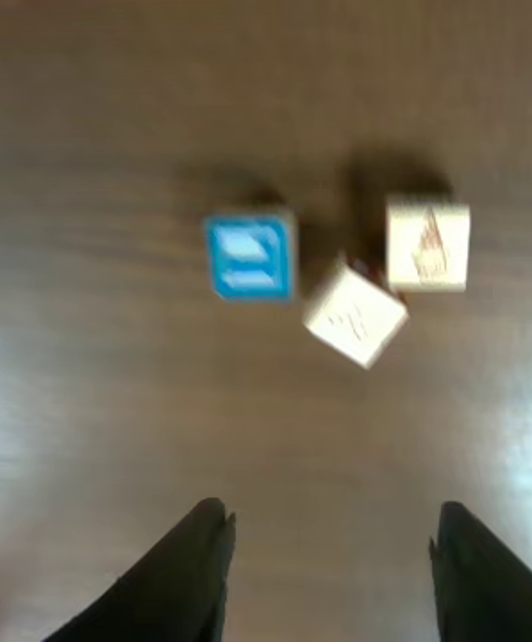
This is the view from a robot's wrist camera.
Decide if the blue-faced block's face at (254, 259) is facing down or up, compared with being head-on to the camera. Down.
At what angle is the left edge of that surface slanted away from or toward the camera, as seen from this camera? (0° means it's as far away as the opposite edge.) 9° away.
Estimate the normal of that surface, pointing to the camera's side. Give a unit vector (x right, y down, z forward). (-0.12, 0.41, -0.91)
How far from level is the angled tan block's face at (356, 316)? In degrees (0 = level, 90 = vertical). 3°.
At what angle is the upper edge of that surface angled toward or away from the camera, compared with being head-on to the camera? 22° toward.
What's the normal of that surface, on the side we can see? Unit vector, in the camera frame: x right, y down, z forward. (-0.19, 0.38, -0.91)
